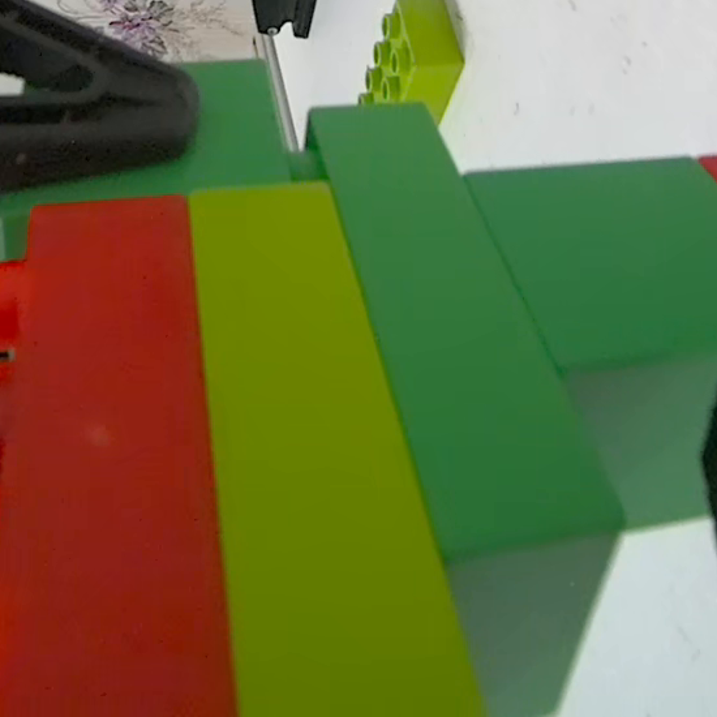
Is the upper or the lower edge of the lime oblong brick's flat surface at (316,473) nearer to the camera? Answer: The lower edge.
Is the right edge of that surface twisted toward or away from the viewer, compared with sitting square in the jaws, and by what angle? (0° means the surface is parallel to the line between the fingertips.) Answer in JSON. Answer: {"direction": "away", "degrees": 5}
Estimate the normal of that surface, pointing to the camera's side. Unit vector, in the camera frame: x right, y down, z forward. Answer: (0.11, -0.64, -0.76)
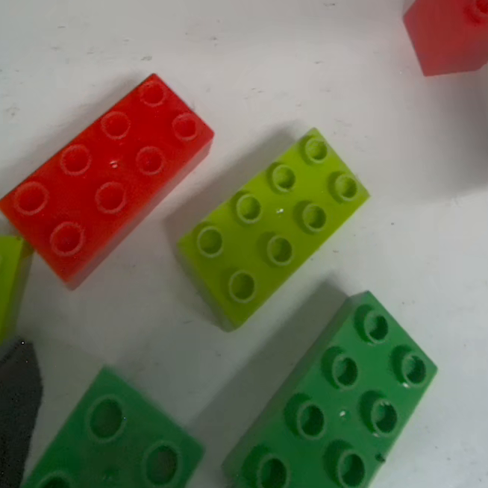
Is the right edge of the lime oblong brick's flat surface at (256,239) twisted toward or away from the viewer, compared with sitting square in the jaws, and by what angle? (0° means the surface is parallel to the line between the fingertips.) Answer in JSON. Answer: {"direction": "away", "degrees": 16}
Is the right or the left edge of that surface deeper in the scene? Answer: The right edge.
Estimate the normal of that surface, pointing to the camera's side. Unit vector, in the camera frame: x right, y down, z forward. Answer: (0.19, -0.15, -0.97)
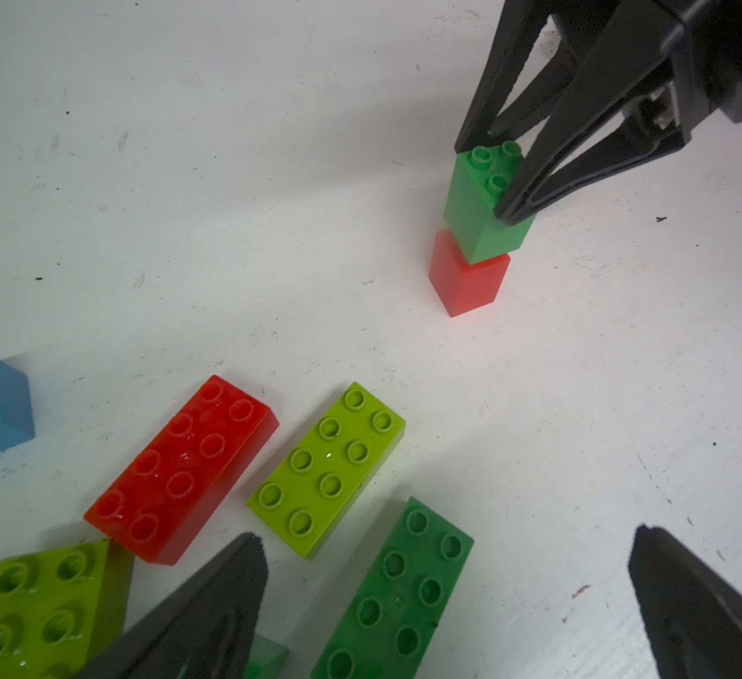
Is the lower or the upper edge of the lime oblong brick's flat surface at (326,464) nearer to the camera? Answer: The lower edge.
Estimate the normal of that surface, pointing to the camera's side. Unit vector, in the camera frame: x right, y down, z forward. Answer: (-0.03, -0.51, -0.86)
